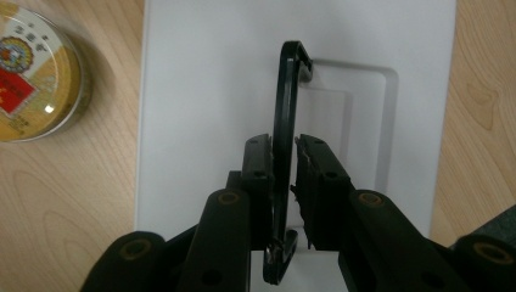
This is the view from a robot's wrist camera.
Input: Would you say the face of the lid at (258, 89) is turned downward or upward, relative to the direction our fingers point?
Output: Up
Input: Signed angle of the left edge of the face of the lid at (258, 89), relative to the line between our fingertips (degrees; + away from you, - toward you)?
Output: -6
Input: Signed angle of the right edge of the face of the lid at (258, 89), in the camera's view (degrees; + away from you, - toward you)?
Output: 6
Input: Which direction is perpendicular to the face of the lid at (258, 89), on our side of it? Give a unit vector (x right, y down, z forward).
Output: (0.11, 0.10, -0.99)
